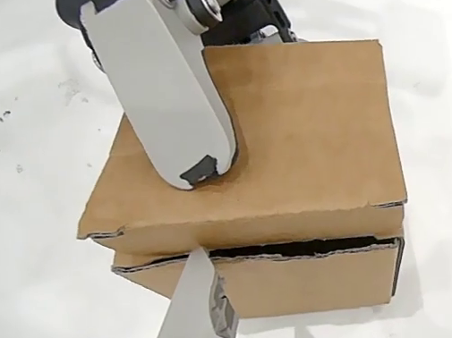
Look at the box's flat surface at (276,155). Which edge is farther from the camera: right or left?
the left edge

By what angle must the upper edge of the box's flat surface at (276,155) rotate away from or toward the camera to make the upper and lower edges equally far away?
turn it 41° toward the camera

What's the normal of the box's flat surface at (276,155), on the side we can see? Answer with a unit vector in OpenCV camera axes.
x=-0.35, y=-0.60, z=-0.72

